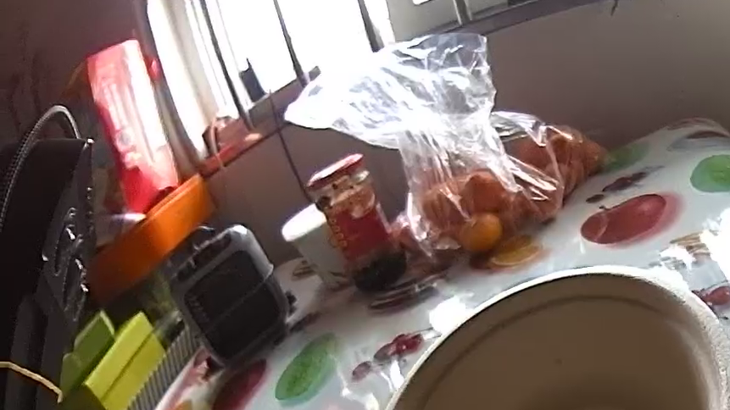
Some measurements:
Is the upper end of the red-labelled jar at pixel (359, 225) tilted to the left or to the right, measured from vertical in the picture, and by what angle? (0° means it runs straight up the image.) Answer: 22 degrees left
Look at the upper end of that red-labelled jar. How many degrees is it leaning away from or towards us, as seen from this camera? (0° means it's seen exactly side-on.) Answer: 14 degrees towards
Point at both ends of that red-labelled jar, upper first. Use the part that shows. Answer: (334, 162) and (386, 288)
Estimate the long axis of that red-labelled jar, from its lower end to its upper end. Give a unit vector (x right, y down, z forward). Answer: [-0.39, -0.90, -0.20]
